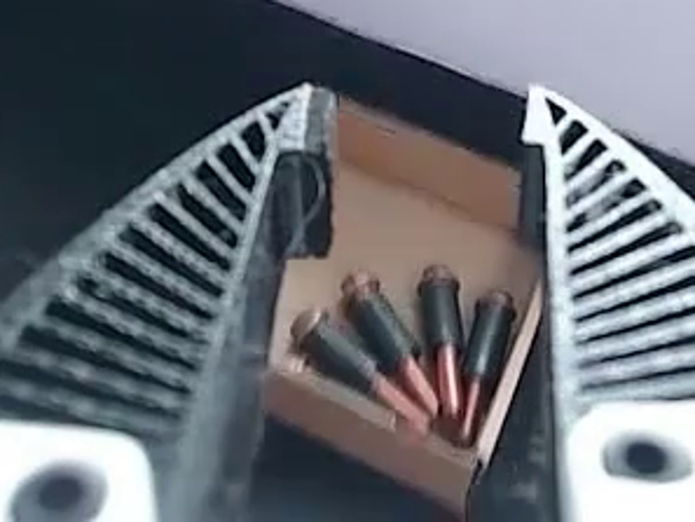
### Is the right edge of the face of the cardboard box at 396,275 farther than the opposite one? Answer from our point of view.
yes

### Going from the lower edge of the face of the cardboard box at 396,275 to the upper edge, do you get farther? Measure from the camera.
yes

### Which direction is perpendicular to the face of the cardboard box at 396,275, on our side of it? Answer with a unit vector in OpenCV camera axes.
[0.10, -0.65, -0.75]

